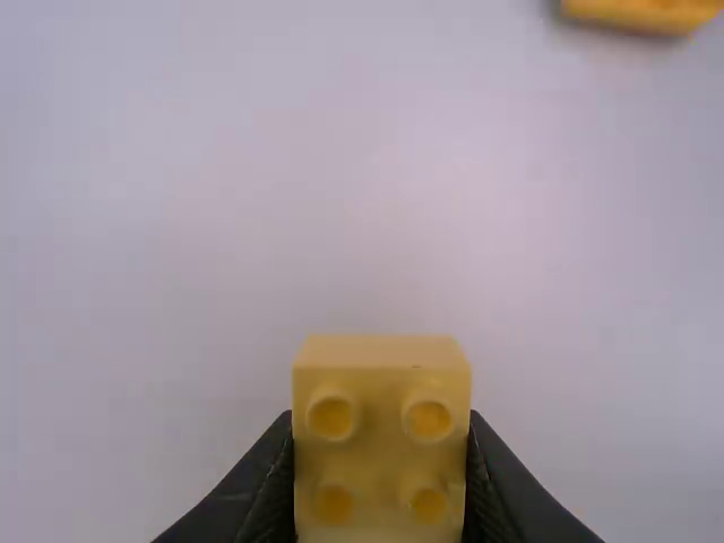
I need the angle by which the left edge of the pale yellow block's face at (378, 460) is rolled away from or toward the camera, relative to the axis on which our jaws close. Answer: 2° away
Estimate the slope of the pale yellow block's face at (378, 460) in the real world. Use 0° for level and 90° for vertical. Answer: 3°
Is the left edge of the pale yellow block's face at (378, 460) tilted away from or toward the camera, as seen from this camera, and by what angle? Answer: 1° away
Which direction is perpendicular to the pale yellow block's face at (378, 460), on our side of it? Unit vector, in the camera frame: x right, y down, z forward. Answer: [-0.05, 0.06, -1.00]
